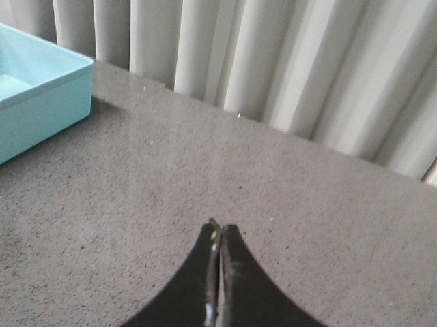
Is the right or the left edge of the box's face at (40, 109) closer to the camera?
Left.
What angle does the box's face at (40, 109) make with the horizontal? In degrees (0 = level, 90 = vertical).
85 degrees.
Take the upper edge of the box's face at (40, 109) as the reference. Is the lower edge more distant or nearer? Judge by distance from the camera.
More distant.
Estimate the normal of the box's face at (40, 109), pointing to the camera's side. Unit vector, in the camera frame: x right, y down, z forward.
[0.88, 0.45, -0.17]
